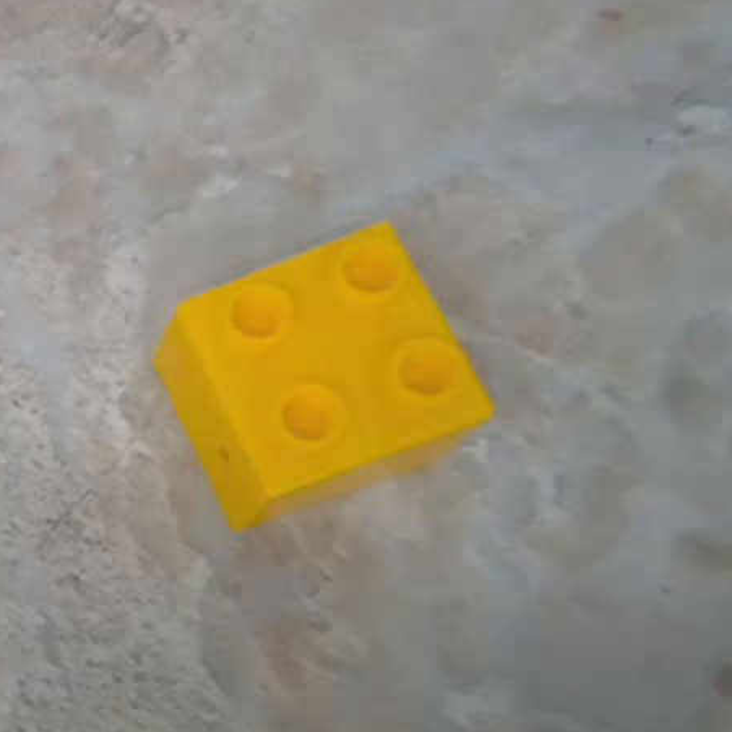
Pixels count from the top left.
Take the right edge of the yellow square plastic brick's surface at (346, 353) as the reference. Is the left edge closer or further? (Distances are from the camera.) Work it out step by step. Normal (right, down, forward): [0.29, -0.35, -0.89]
Result: Closer.
